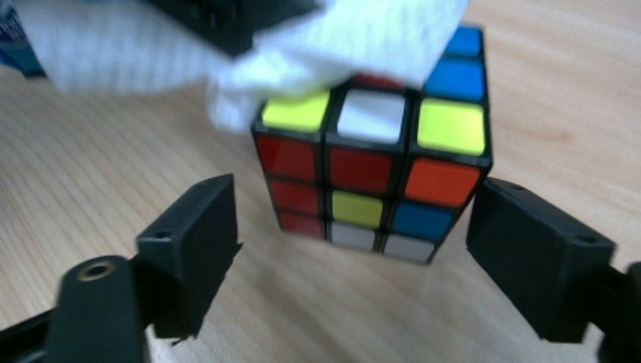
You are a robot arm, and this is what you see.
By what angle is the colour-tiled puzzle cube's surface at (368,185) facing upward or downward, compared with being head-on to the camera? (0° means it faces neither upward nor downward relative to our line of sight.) Down by 53 deg
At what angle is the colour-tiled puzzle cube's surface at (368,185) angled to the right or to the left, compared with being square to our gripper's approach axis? Left by 17 deg
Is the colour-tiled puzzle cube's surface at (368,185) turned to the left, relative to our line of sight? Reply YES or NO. YES
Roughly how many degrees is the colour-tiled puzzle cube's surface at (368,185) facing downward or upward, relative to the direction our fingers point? Down by 36 deg
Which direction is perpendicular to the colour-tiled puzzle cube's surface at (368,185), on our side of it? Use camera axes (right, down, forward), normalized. (-0.25, 0.78, -0.57)
